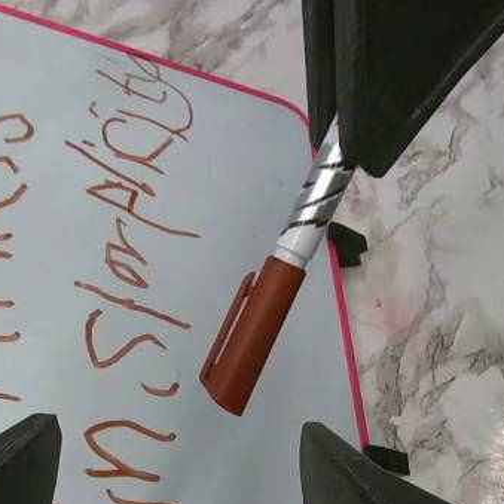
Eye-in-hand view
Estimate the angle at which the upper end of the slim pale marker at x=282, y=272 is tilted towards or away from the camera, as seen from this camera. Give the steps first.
Ends: upper x=354, y=127; lower x=216, y=405
Axis, lower to upper (right, down, forward): x=0.43, y=-0.90, z=0.01
Result: 0°
